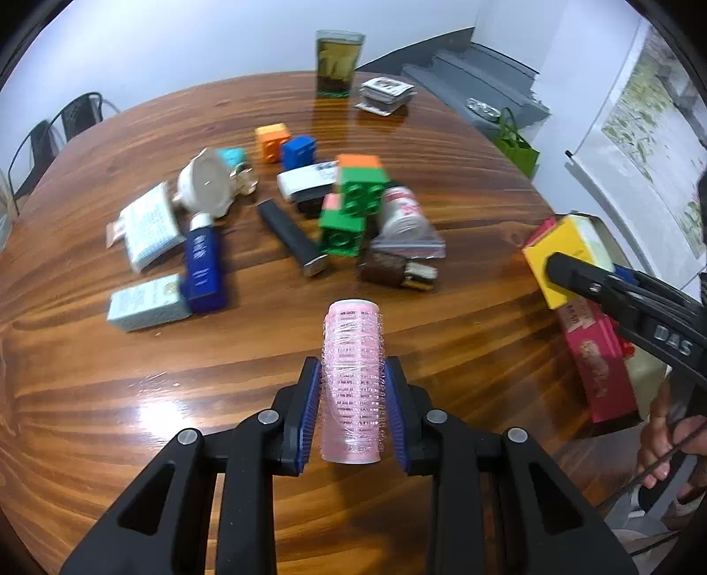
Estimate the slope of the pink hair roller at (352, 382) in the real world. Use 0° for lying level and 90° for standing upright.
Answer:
4 degrees
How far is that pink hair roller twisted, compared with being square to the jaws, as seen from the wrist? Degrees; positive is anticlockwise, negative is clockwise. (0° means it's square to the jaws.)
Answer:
-2
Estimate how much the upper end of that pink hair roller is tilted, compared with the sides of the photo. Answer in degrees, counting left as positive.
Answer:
-2
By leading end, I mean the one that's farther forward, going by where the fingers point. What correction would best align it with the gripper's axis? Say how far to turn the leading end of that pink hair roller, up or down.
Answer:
turn it down by 49 degrees
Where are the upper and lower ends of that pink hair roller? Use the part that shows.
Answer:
(354, 299) and (350, 463)
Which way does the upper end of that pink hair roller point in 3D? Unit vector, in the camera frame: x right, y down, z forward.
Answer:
(0.02, -0.89, 0.46)
